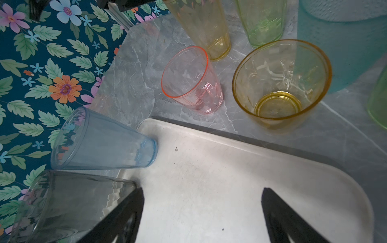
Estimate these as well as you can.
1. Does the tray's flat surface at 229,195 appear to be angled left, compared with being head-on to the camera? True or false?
true
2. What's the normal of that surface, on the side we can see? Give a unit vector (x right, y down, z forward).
[-0.52, -0.33, -0.79]
